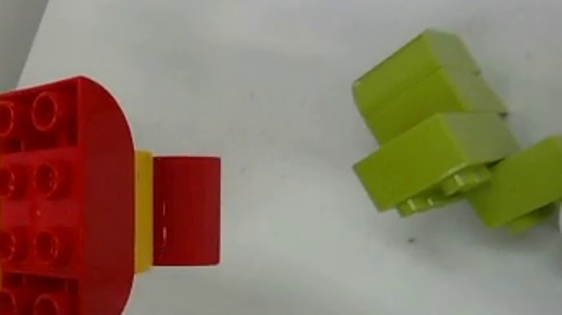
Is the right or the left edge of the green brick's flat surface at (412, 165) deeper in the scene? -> the left edge
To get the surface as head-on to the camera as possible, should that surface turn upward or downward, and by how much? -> turn it 1° downward
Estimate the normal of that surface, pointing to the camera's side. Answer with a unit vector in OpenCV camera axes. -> x=-0.54, y=-0.02, z=-0.84
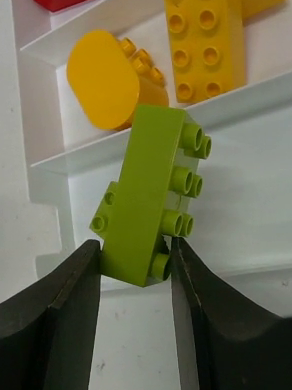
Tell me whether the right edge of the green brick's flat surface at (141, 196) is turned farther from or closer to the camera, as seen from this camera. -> closer to the camera
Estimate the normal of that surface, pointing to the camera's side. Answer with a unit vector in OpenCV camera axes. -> x=-0.33, y=-0.15, z=-0.93
